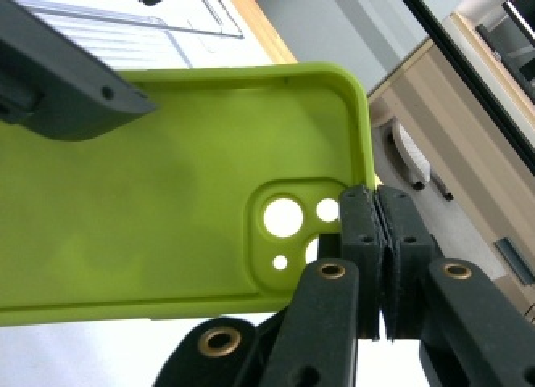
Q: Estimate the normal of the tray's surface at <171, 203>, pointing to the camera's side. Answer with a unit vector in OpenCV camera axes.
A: (-0.15, -0.10, -0.98)
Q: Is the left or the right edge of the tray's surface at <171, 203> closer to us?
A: the right edge
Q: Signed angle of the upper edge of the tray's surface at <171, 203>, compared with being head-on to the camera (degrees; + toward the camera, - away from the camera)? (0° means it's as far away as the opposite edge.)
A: -4
